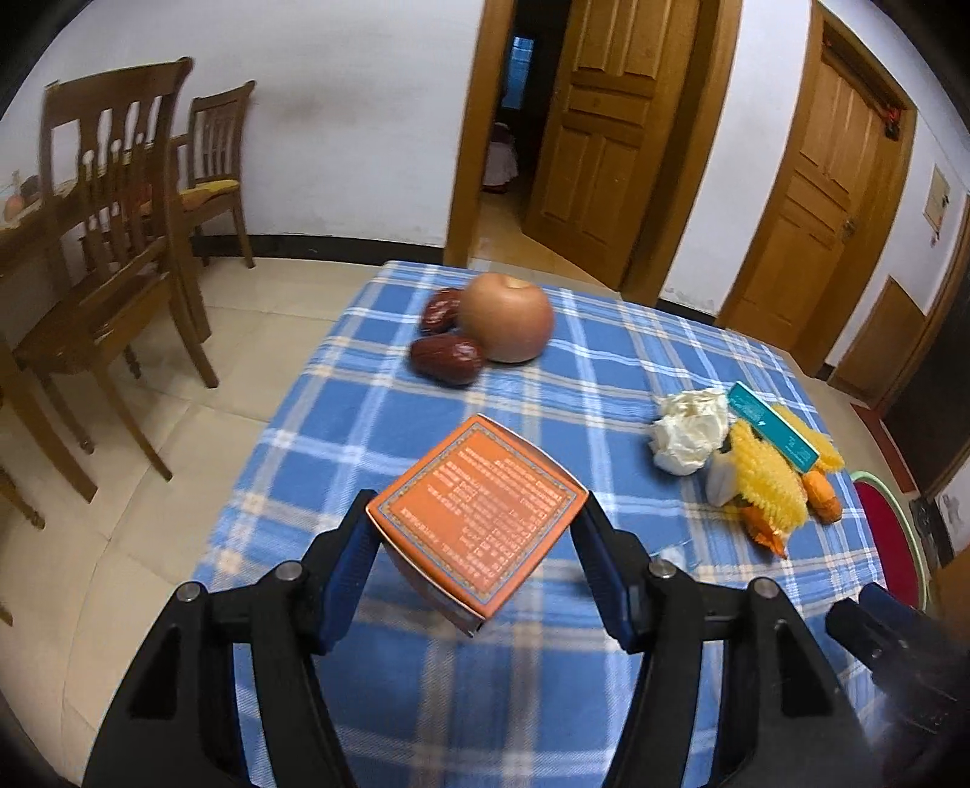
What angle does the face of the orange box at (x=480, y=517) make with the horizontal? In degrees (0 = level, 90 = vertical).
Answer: 6 degrees
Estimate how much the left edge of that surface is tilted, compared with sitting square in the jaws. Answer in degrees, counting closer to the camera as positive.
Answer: 3
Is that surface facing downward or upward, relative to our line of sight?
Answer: upward
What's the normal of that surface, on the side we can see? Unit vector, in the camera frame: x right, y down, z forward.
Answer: (0.07, -0.67, -0.74)
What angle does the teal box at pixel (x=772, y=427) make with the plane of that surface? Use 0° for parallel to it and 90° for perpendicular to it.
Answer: 2 degrees
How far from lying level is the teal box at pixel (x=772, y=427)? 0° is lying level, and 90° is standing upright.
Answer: 2 degrees
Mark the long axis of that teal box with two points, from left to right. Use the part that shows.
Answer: (x=730, y=388) and (x=811, y=467)
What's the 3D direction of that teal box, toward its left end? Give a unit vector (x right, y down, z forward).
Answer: (-0.63, -0.62, 0.47)
